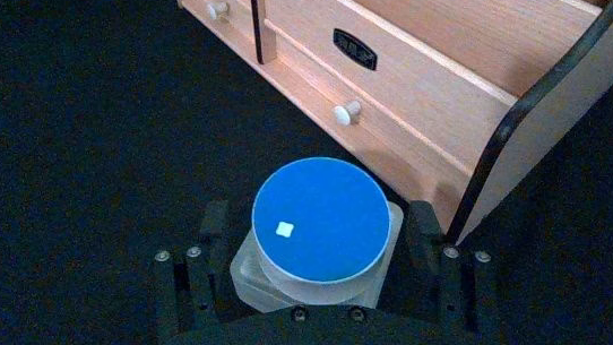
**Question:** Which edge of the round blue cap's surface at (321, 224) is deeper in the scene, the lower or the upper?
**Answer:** upper

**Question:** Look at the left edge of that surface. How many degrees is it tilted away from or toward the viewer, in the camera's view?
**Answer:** 1° toward

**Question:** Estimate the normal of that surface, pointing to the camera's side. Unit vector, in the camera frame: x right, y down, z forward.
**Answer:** [0.00, -0.56, -0.83]

